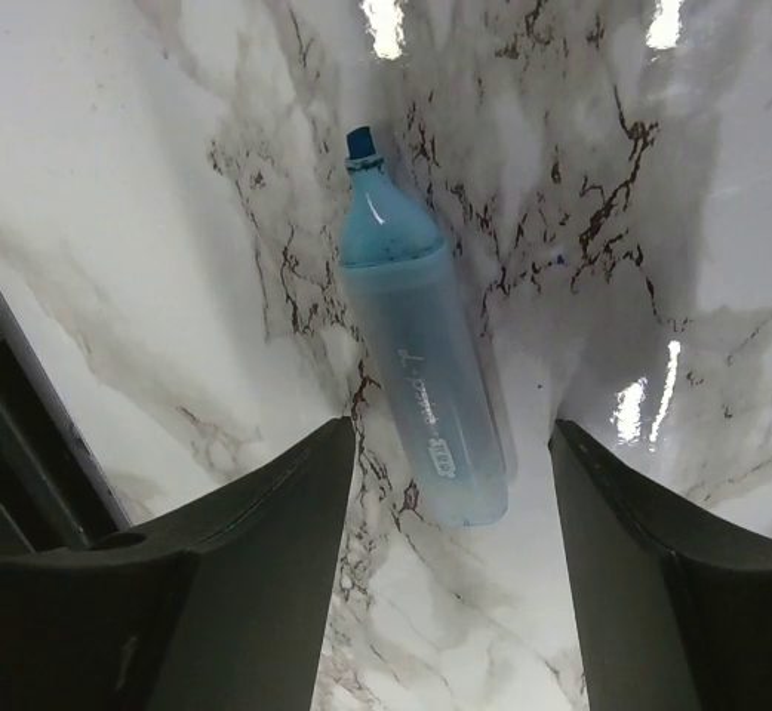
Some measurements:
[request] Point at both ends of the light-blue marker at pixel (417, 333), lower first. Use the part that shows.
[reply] (477, 527) and (356, 129)
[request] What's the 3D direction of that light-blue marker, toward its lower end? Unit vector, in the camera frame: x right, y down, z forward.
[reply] x=0.29, y=0.84, z=0.46
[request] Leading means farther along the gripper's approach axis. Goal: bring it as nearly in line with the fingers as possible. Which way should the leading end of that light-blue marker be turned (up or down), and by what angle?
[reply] Turn it down by 71°.
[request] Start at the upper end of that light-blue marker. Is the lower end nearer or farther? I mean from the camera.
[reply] Farther.
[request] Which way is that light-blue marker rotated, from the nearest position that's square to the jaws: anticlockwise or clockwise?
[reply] Anticlockwise.
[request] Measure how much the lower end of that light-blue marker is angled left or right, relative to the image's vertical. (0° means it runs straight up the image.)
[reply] Right by 17°.
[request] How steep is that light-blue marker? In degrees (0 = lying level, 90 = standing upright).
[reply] 1°.
